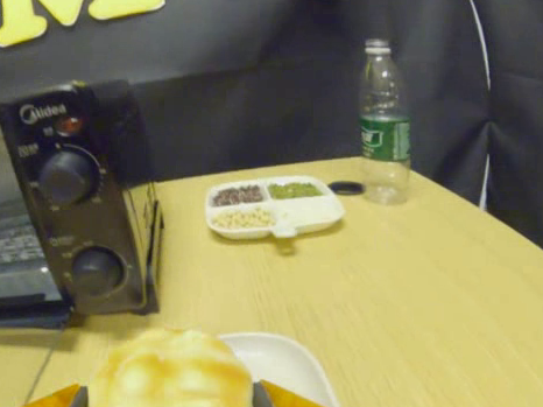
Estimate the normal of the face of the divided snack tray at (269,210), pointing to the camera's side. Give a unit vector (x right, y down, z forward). (-0.09, -0.90, -0.42)
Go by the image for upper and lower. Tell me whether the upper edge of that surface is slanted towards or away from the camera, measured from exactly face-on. away
